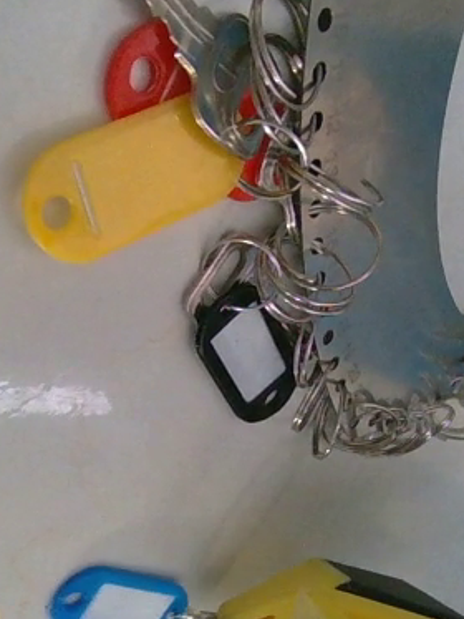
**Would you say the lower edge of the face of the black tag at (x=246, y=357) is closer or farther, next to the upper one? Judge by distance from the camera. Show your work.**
Normal (right, down, forward): x=0.60, y=0.43, z=-0.67
Result: Farther

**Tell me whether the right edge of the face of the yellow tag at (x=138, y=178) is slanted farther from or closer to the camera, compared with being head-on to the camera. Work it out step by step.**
Normal (right, down, forward): x=0.62, y=0.39, z=-0.68
Result: Farther from the camera

